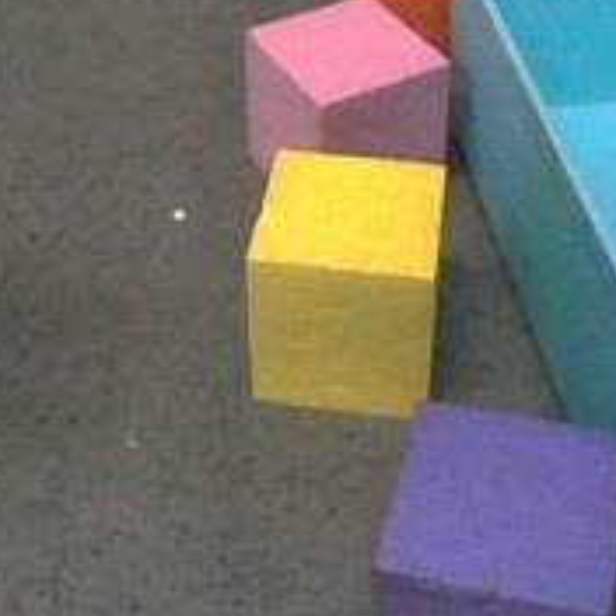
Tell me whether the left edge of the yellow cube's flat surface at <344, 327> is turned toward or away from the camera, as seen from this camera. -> away from the camera
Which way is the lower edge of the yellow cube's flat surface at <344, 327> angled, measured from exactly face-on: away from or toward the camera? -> away from the camera
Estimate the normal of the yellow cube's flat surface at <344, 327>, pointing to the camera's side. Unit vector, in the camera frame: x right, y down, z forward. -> (-0.18, 0.68, -0.71)
